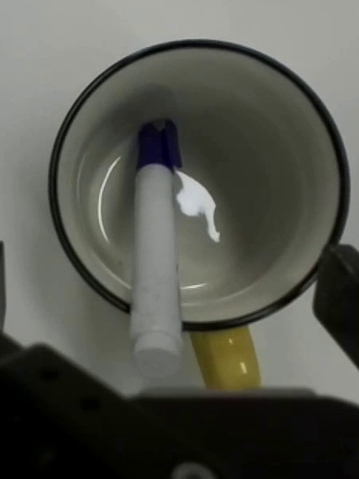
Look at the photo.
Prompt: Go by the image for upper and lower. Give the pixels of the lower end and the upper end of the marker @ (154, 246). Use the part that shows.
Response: (155, 377) and (153, 119)

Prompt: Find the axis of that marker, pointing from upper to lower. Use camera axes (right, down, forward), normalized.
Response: (0.03, 0.65, -0.76)

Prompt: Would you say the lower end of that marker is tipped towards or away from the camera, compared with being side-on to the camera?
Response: Towards the camera

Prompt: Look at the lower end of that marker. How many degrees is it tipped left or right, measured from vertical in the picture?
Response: 0 degrees

